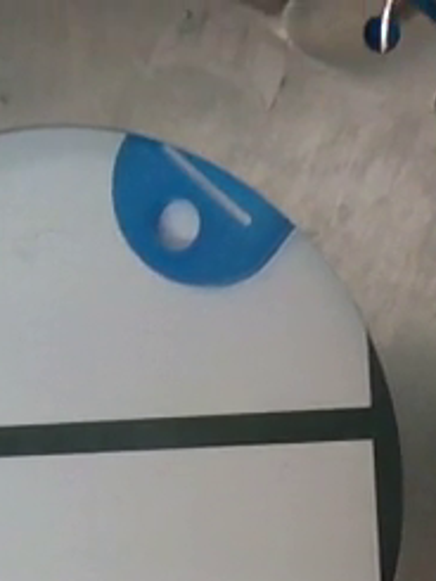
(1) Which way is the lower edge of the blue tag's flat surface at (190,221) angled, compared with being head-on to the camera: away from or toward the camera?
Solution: toward
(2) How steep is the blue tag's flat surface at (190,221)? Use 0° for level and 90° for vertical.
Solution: 3°
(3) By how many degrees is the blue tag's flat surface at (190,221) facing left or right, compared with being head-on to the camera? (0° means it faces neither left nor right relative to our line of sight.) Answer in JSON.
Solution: {"direction": "left", "degrees": 27}
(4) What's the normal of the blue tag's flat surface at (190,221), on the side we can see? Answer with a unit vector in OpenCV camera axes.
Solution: (-0.43, -0.14, -0.89)
